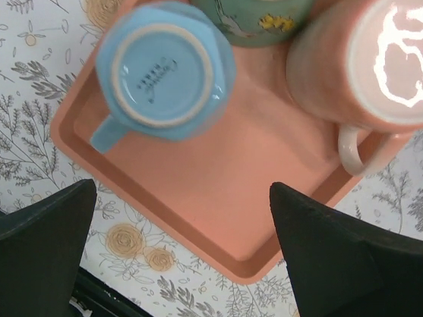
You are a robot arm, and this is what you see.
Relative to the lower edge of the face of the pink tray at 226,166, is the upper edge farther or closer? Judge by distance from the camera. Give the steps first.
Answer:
Normal (right, down, forward): x=0.04, y=0.27, z=-0.96
Result: closer
